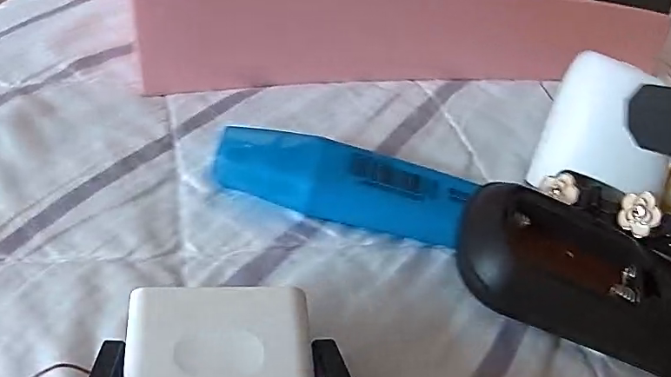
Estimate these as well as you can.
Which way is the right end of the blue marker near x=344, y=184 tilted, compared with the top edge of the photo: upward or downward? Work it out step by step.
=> Ends: right x=469, y=221; left x=217, y=150
Result: Downward.
